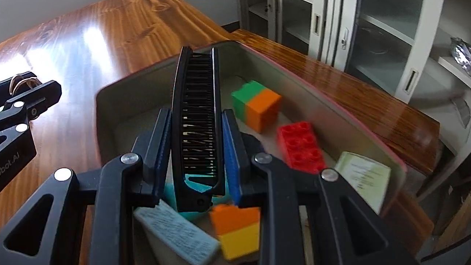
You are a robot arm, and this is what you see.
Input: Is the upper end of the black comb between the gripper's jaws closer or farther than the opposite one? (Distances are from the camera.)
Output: farther
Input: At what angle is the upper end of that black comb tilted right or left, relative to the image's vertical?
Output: left by 1°
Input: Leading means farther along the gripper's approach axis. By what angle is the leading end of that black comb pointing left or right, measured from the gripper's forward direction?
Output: left by 1°
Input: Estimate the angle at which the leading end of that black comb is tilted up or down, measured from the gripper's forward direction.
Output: up by 35°
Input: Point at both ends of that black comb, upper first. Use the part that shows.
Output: (196, 46) and (199, 211)
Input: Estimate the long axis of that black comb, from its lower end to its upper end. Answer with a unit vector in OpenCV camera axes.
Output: [-0.10, -0.93, 0.36]
